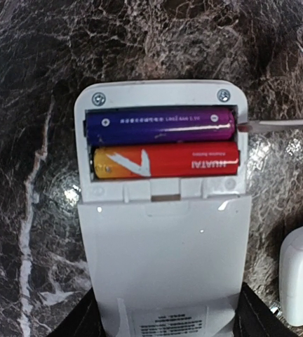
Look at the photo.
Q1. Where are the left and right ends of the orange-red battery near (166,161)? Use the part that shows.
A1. (93,164) and (239,158)

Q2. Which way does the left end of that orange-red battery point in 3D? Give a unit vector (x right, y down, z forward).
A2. (-1.00, 0.04, 0.01)

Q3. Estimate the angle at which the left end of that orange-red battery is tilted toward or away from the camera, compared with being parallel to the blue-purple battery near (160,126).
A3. away by 1 deg

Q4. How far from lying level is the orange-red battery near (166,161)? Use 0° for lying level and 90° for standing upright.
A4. 0 deg

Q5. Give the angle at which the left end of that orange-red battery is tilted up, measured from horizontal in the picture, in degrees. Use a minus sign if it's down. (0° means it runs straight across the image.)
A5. -2

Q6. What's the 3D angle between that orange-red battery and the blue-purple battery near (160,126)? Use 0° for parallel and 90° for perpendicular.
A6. 2 deg

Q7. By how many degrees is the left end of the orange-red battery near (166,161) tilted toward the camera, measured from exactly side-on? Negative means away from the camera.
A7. 4

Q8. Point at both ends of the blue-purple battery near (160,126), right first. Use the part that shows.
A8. (234,124) and (85,130)

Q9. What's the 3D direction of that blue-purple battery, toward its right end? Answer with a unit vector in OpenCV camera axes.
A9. (1.00, -0.06, 0.02)

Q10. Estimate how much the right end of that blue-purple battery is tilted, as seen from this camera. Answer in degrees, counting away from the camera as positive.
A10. 4

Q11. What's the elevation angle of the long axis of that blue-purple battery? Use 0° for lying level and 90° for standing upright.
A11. 2 deg

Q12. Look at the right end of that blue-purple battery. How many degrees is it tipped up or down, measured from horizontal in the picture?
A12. up by 3 deg

